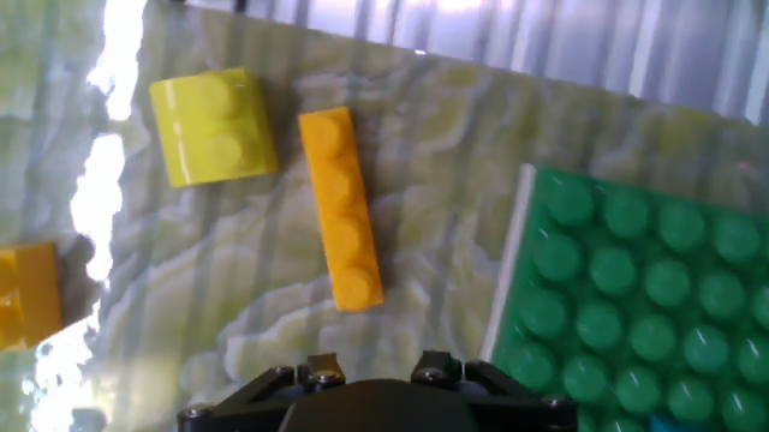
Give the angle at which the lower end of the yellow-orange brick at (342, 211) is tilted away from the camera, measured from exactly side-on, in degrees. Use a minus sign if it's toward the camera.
5

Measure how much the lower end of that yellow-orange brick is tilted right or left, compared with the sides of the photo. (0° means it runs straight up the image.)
right by 10°

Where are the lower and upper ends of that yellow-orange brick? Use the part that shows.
(359, 310) and (324, 110)

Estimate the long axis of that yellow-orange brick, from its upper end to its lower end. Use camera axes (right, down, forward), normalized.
(0.16, 0.98, 0.10)

